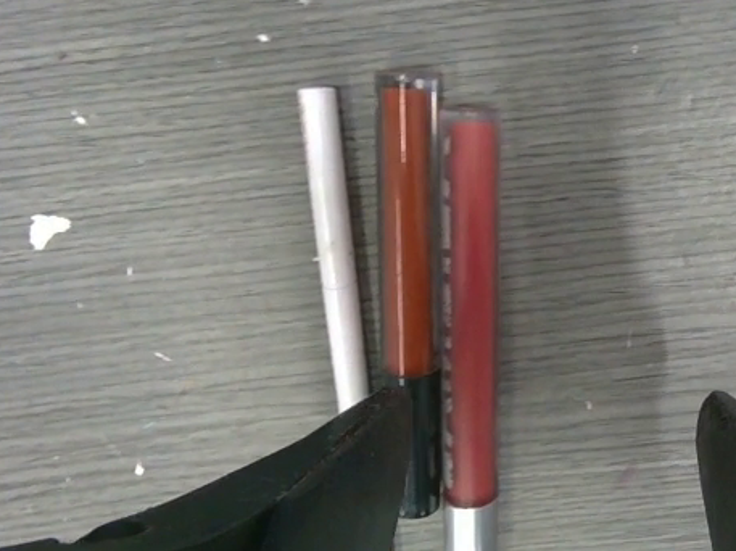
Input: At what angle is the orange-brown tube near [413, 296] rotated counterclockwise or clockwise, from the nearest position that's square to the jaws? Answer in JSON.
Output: {"direction": "none", "degrees": 0}
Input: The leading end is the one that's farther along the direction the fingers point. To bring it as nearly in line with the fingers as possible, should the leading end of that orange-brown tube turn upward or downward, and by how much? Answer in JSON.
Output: {"turn": "down", "degrees": 56}
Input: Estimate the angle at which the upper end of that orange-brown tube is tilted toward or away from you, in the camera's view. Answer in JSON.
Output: {"direction": "toward", "degrees": 15}
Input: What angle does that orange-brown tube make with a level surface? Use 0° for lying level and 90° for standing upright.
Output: 2 degrees.
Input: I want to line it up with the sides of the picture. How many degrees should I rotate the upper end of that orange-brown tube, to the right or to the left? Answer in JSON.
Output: {"turn": "right", "degrees": 4}
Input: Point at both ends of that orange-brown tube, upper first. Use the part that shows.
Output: [398, 68] and [428, 516]
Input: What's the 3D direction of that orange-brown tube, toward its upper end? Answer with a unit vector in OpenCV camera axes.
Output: (-0.07, -0.97, -0.21)
